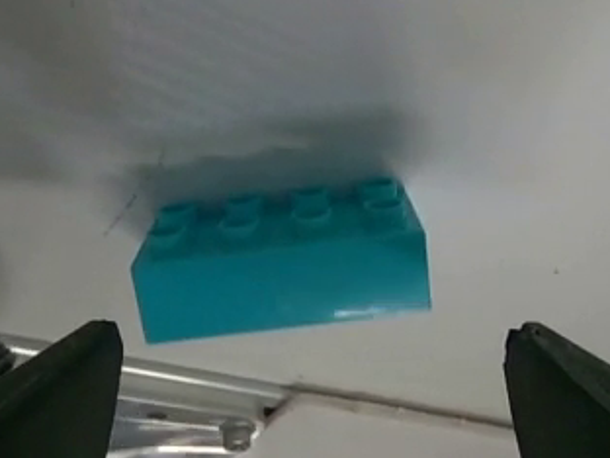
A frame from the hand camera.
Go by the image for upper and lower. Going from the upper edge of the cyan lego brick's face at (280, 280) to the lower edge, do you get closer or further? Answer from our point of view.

Further

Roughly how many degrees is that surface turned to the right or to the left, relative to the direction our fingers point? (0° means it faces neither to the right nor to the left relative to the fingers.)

2° to the right

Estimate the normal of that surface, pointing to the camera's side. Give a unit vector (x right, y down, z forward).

x=0.01, y=0.31, z=-0.95

